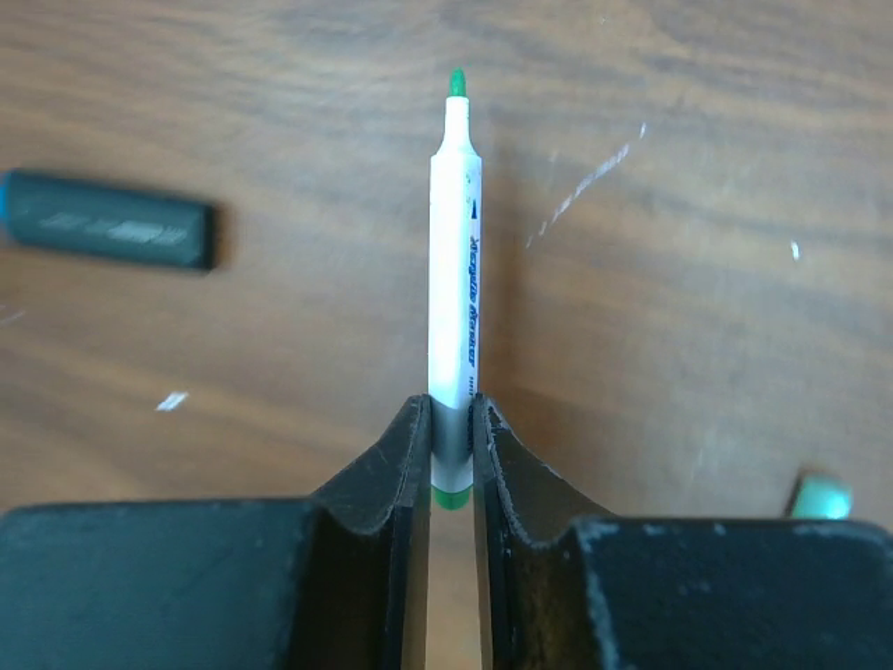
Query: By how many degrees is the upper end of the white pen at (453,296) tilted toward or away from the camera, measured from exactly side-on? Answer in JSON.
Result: {"direction": "toward", "degrees": 3}
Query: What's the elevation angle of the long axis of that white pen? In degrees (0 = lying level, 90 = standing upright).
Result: 4 degrees
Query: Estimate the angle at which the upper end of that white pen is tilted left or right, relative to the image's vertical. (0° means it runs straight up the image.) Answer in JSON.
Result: {"direction": "right", "degrees": 1}
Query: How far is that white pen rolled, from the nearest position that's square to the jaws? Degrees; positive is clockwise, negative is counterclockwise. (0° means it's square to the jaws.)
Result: 1
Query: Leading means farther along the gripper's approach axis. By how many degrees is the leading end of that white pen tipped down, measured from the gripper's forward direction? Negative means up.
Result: -47
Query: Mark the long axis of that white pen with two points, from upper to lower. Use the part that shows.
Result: (458,70) and (450,508)
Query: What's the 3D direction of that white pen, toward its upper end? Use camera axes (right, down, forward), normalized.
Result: x=0.02, y=-0.99, z=-0.11
